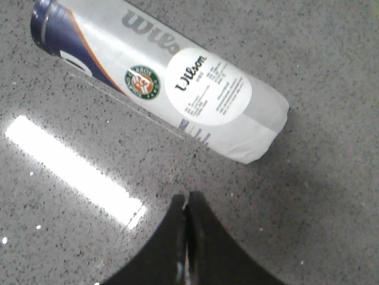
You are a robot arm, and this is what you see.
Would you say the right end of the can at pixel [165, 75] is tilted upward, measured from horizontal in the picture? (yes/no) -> no
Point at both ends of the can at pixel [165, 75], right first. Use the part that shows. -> [277, 137] and [36, 2]
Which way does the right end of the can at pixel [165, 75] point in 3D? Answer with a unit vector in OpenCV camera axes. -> [0.87, 0.49, 0.01]
